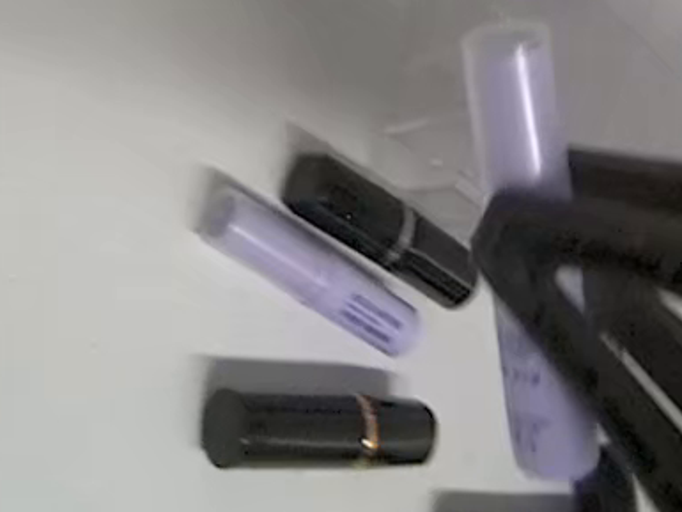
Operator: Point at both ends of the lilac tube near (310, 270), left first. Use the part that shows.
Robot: (209, 198) and (414, 343)
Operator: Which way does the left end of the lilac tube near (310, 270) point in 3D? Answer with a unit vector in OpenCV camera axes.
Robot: [-0.69, -0.45, -0.56]
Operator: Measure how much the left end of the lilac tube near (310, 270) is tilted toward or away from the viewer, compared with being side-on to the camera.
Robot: 34 deg toward
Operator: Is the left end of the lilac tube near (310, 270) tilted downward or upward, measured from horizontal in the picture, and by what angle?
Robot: 35 deg up
